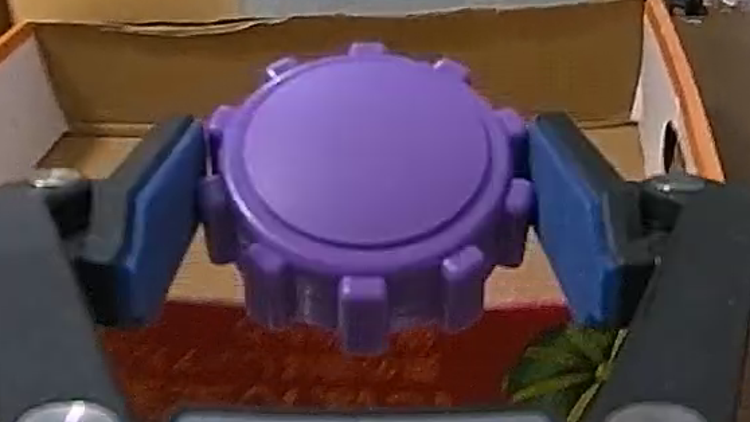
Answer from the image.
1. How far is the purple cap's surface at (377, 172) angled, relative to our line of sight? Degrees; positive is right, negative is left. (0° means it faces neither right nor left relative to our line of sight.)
-1
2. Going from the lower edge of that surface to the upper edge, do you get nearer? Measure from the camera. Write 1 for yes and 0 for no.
0
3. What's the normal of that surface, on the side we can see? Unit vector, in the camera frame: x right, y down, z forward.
[-0.01, -0.53, -0.85]
